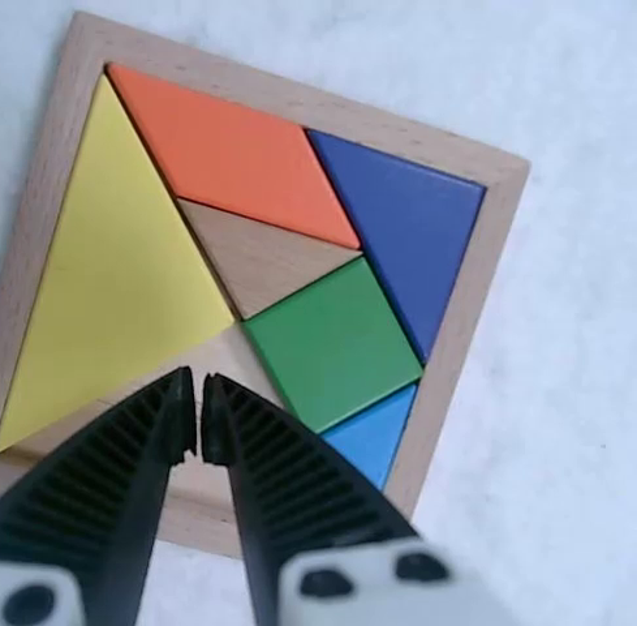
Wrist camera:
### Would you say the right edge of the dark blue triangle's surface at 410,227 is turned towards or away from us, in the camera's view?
away

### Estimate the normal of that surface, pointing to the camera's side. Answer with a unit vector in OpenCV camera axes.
(0.23, 0.05, -0.97)

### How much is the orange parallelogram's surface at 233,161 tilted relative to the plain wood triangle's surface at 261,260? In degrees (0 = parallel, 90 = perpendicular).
1°

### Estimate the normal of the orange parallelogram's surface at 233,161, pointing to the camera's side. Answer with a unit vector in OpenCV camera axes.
(0.20, 0.05, -0.98)

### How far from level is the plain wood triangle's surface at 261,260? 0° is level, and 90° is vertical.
2°

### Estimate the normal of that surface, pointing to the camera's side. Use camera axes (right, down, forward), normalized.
(0.20, 0.04, -0.98)

